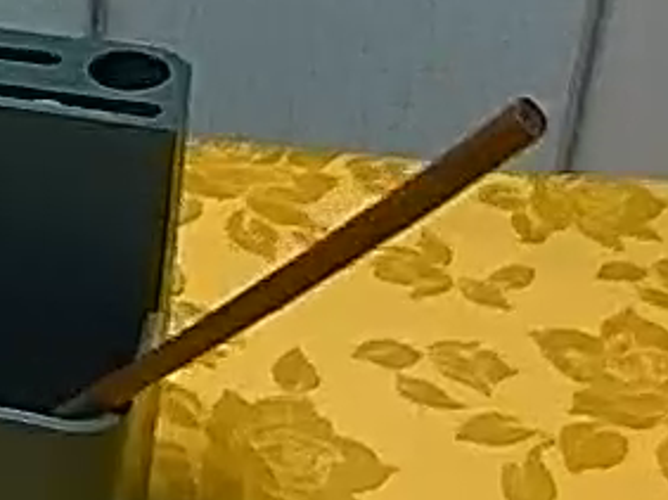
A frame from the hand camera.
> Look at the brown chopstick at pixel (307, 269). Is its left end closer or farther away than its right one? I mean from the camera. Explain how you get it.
Ends: left (64, 419); right (542, 109)
Axis, right to left (right, down, forward): (-0.65, 0.40, 0.65)
Result: Farther away.
